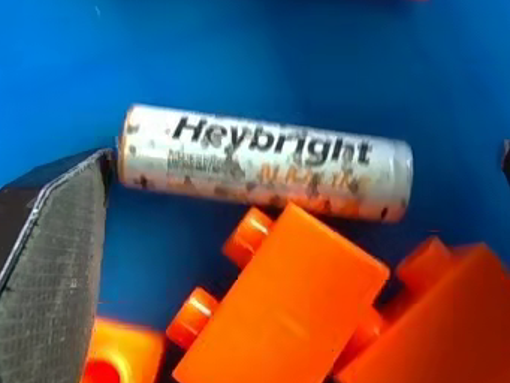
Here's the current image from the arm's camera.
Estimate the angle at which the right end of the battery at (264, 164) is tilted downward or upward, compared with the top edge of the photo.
Downward by 8°
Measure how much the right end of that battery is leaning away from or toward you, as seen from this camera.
Away from me by 2°
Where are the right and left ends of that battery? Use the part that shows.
(411, 184) and (119, 143)
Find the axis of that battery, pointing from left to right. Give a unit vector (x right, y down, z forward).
x=0.99, y=0.14, z=0.03
